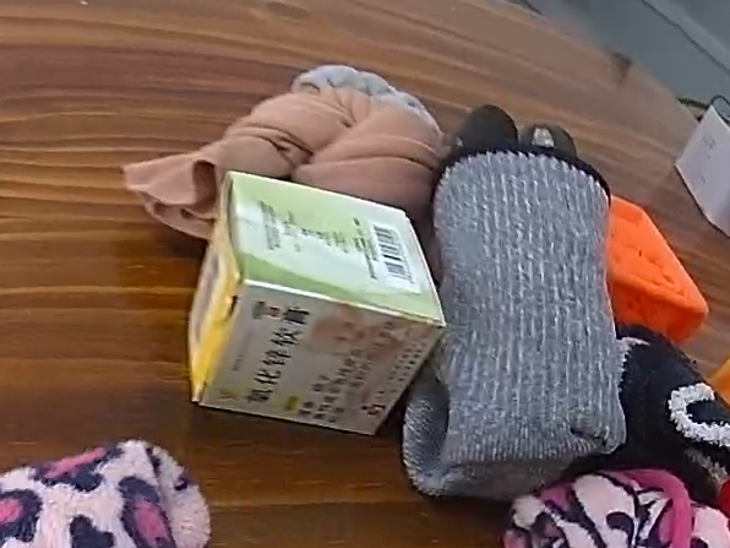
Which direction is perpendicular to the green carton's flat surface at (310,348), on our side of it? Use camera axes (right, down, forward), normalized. (0.16, 0.64, -0.75)
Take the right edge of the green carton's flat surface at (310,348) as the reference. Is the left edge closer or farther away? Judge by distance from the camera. Closer
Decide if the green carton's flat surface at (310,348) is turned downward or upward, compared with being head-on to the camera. Down
